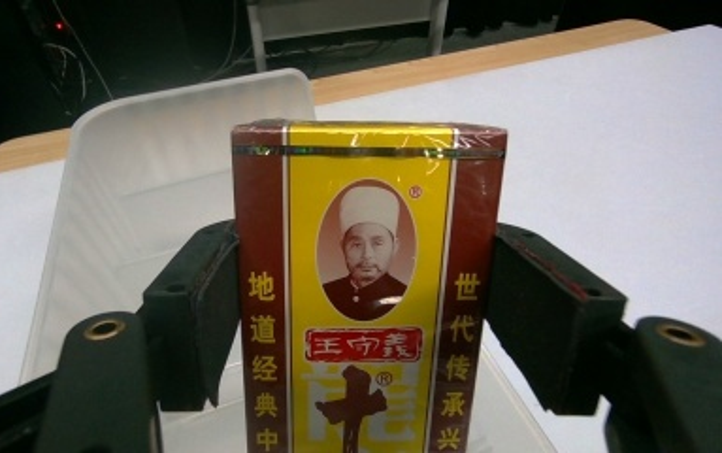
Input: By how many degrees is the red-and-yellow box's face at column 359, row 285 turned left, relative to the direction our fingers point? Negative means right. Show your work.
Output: Normal (right, down, forward): x=0.09, y=0.27, z=-0.96
Fingers: x=-0.09, y=-0.32, z=0.94
Result: 0
